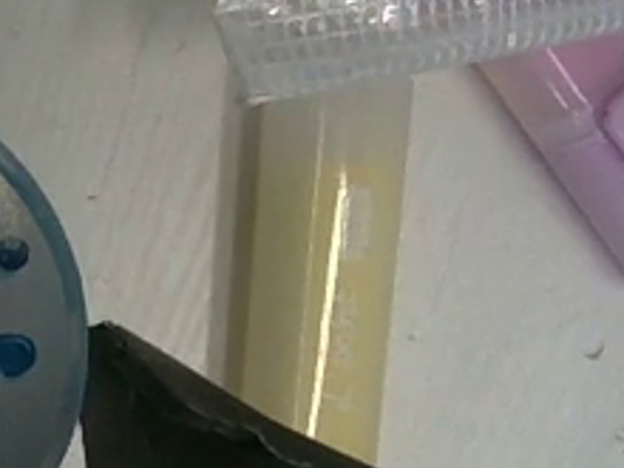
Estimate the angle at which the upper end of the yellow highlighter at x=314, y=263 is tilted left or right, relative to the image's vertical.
5° right
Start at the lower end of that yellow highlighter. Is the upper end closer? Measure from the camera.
yes
